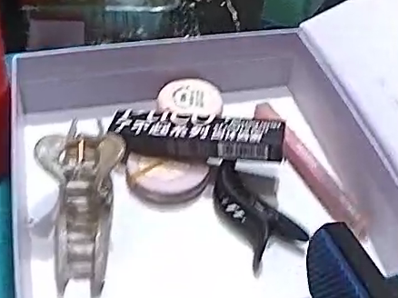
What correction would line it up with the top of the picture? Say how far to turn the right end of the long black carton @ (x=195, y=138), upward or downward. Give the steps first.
Ends: right (x=284, y=144); left (x=107, y=131)
Result: Turn it 4 degrees up
